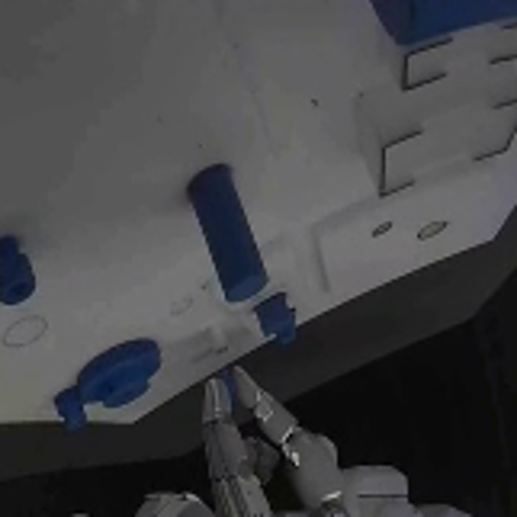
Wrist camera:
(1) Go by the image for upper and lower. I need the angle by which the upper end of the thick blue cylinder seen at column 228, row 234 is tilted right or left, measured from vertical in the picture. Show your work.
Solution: Ends: upper column 205, row 169; lower column 250, row 297
Result: 20° left.
